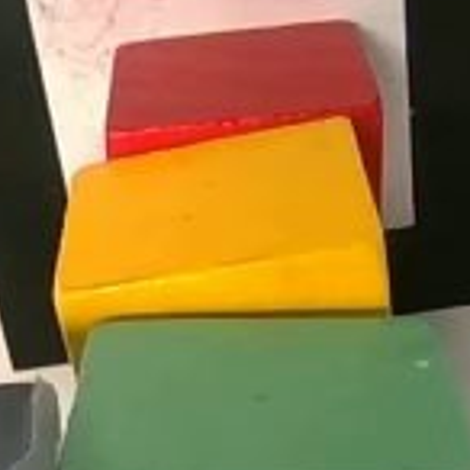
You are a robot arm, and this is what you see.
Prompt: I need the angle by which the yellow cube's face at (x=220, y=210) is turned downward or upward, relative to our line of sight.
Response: up by 67°

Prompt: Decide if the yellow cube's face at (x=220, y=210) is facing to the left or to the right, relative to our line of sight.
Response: left

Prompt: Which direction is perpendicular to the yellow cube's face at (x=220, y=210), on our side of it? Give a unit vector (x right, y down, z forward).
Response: [-0.12, -0.91, -0.41]

